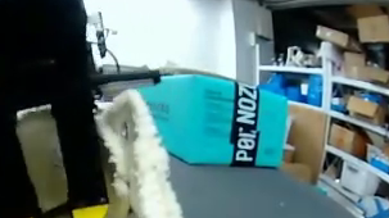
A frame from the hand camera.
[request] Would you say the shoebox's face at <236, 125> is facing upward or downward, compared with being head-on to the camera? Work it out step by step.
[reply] Normal (right, down, forward): (0.49, 0.09, -0.86)
Result: down
